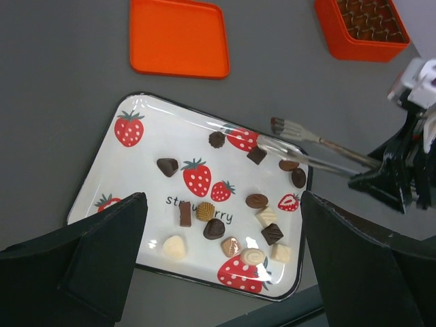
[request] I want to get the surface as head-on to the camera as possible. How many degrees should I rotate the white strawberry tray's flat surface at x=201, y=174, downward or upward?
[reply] Turn it 17 degrees downward
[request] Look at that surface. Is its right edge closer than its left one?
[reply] No
